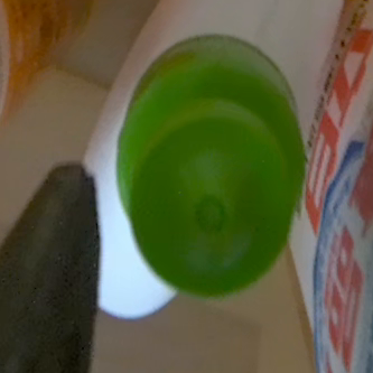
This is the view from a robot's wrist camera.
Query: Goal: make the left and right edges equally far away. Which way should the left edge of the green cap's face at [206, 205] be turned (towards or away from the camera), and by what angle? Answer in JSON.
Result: {"turn": "none", "degrees": 0}
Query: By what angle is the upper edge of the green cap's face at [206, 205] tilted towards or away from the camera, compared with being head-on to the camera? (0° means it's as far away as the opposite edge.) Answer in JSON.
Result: {"direction": "towards", "degrees": 24}
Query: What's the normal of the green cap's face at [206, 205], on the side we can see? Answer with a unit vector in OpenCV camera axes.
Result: [-0.02, 0.39, -0.92]
